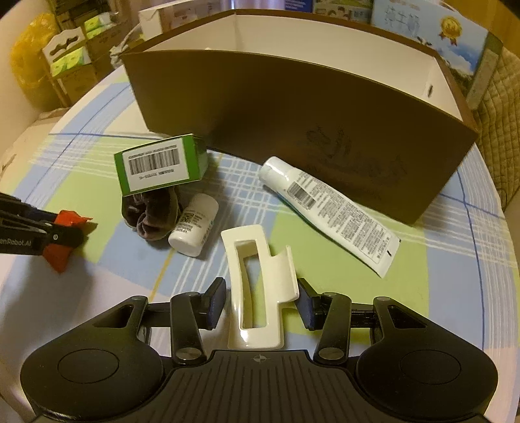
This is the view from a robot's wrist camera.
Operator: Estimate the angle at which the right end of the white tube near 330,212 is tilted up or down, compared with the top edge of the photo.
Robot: 36° down
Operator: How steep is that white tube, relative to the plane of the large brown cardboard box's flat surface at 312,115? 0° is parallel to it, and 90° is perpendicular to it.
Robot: 9°
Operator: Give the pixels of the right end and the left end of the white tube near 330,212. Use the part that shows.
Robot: 395,262 and 262,165
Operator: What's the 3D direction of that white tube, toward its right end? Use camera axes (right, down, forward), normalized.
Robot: (0.79, 0.57, -0.20)
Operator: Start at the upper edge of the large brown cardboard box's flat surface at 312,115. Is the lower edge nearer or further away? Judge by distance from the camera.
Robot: Further away
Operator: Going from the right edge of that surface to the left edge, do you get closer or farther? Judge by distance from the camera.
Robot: Farther
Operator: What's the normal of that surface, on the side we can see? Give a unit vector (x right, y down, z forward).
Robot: (-0.46, 0.75, -0.48)
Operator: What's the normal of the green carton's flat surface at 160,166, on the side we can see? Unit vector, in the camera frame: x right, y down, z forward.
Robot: (0.16, 0.28, -0.95)
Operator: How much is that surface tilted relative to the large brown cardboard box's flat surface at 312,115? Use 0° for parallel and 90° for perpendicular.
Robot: 54°
